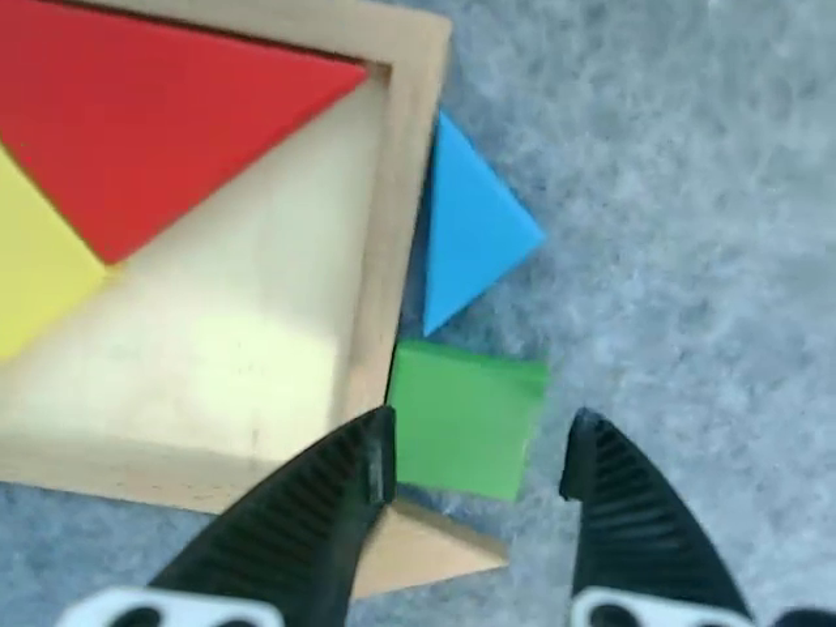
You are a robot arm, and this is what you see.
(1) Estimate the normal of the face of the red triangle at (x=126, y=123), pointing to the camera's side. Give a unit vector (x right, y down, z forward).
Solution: [-0.03, 0.30, -0.95]
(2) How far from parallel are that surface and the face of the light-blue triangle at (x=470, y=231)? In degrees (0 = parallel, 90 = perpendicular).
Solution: 1 degree
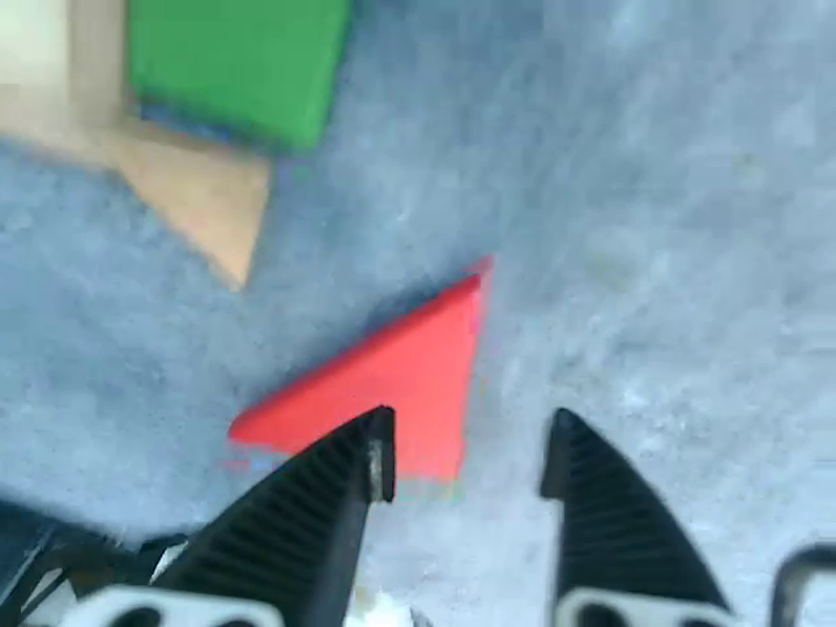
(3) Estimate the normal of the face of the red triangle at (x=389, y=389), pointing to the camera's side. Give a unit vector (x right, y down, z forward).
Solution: [-0.10, 0.62, -0.78]
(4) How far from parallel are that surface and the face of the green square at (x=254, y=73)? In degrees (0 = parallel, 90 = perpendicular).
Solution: 3 degrees
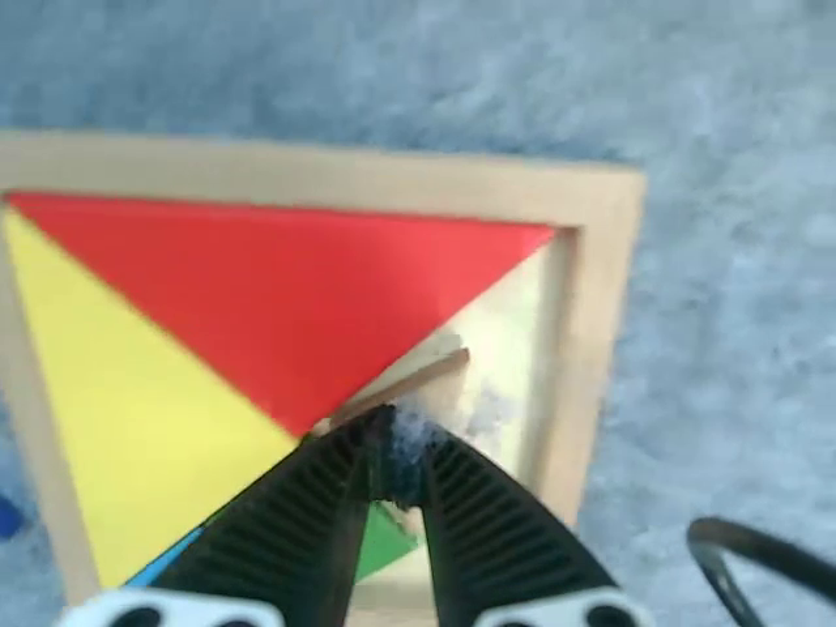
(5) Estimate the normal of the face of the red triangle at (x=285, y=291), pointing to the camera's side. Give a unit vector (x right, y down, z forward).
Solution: [-0.03, 0.44, -0.90]
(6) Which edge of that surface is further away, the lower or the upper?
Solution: the lower edge
